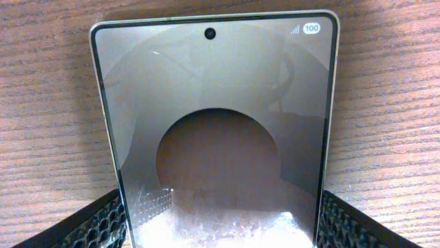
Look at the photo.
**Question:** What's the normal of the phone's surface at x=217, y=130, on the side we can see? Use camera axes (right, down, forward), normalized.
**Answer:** (-0.01, 0.32, -0.95)

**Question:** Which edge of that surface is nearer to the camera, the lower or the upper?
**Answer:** the upper edge

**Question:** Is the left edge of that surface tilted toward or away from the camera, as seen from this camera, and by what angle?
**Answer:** 1° away from the camera

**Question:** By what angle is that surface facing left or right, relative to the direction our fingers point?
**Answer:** 0°

